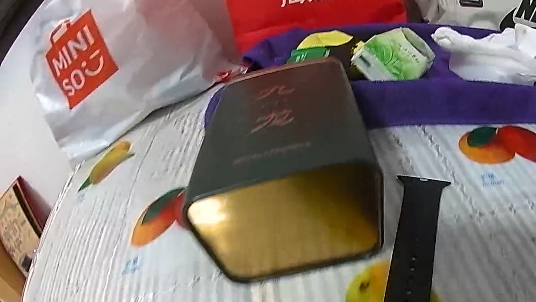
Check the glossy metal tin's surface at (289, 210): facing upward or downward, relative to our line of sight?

Down

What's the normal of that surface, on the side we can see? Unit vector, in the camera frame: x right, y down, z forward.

(-0.03, 0.56, -0.82)

